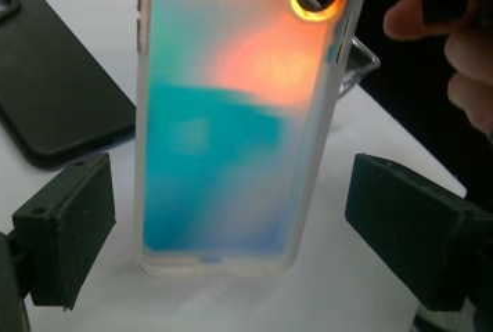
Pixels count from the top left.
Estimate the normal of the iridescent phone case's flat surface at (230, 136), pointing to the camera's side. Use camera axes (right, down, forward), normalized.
x=0.30, y=0.35, z=-0.88

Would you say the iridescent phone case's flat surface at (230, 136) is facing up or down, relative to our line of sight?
Down

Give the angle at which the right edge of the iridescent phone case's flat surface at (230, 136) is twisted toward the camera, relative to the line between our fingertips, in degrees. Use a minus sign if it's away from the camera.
-9

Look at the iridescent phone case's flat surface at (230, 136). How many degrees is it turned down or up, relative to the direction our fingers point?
Down by 4 degrees

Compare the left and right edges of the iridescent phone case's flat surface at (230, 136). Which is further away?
Right

